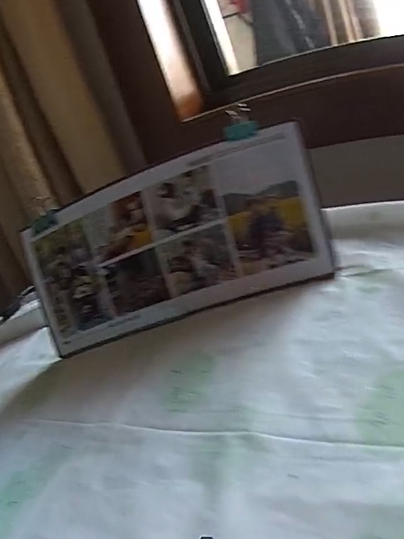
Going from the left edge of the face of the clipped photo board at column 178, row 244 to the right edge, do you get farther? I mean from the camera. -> no
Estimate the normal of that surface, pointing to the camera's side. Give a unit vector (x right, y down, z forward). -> (-0.28, 0.10, -0.95)
